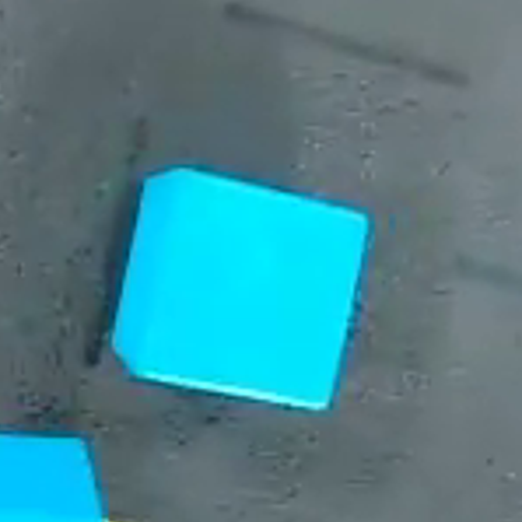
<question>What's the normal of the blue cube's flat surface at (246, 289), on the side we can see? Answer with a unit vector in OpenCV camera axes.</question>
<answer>x=0.27, y=0.06, z=-0.96</answer>
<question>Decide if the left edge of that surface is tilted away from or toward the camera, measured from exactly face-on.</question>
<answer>toward</answer>
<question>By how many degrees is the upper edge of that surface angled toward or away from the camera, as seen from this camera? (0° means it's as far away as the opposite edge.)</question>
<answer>6° toward</answer>
